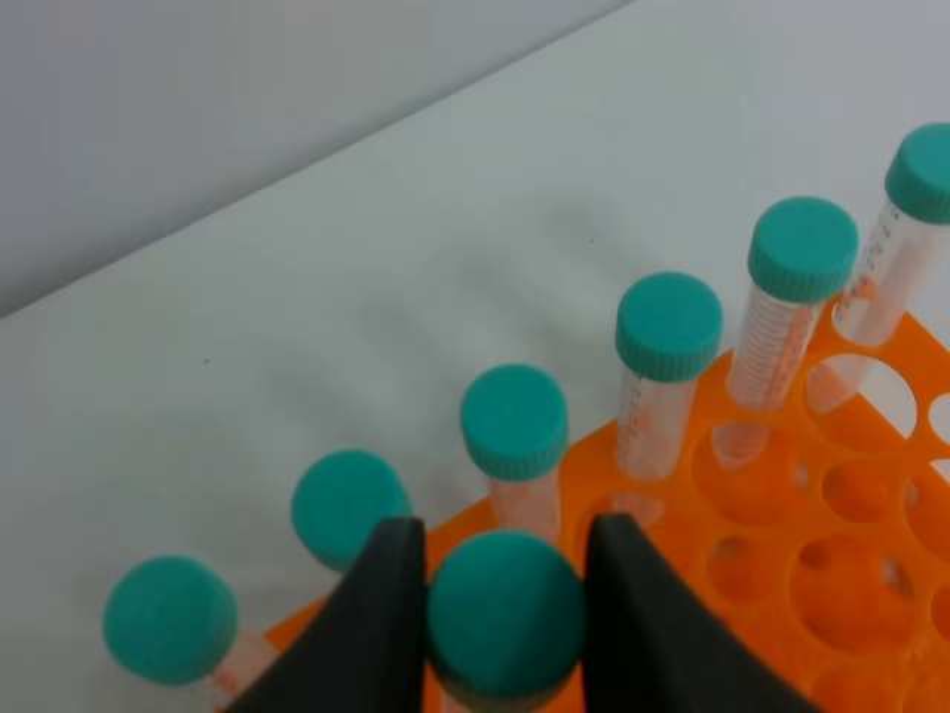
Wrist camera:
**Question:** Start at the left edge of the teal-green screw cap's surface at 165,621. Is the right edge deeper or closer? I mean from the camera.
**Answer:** closer

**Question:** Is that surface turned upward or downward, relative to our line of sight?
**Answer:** up

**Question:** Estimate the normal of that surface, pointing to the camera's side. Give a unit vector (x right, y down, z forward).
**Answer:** (-0.08, -0.55, -0.83)

